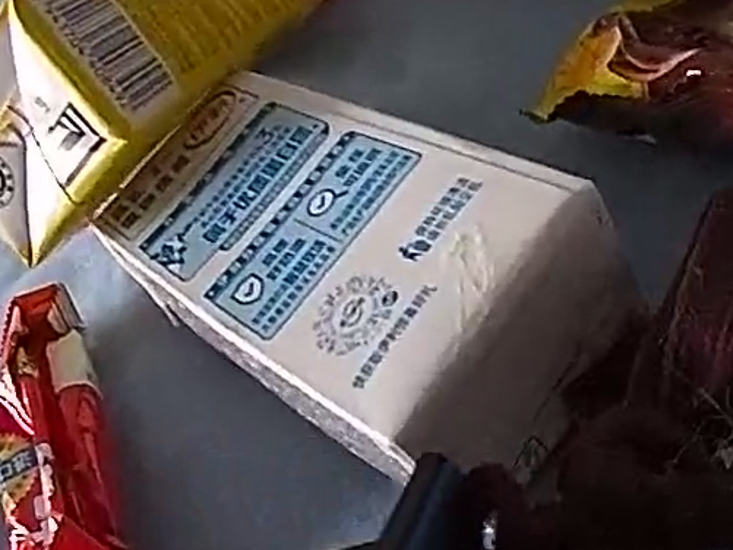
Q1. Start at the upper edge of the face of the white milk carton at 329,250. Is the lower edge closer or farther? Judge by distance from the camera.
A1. closer

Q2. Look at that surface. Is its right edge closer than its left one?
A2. yes

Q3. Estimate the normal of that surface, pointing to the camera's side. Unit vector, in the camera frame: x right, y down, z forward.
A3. (-0.48, -0.59, -0.65)

